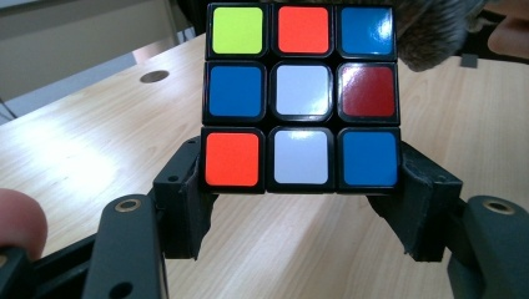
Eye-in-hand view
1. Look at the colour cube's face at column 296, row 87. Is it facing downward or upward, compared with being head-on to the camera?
up
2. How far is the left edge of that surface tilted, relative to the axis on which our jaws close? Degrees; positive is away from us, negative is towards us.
1
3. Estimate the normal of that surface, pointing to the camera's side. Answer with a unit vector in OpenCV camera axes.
(-0.01, -0.10, -0.99)
